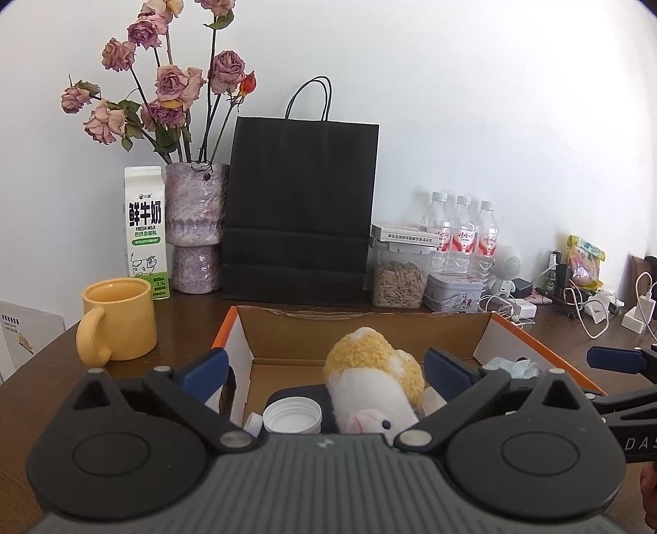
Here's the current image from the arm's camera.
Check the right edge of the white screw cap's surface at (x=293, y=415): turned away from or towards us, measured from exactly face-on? towards
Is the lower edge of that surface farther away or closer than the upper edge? closer
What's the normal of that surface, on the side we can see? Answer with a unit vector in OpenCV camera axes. x=-0.11, y=-0.96, z=-0.26
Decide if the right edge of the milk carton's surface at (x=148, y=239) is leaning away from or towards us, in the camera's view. away
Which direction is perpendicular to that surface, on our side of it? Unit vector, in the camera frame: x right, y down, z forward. x=0.67, y=0.22, z=-0.71
